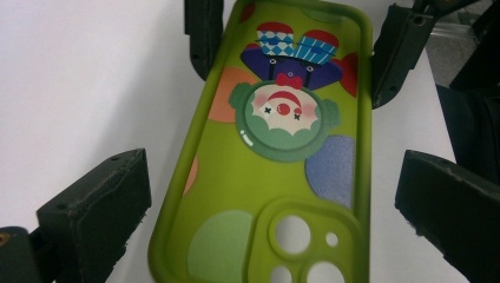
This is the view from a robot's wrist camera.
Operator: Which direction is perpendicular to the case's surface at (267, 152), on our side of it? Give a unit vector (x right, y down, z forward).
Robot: x=0.03, y=-0.41, z=-0.91
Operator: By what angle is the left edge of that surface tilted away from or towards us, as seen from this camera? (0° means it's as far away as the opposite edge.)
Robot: towards by 6°
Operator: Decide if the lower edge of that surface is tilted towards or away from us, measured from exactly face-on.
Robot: towards
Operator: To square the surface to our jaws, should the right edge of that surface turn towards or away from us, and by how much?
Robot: turn it towards us by 2°
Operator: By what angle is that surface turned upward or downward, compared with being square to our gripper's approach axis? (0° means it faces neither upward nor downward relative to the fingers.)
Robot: up by 43°
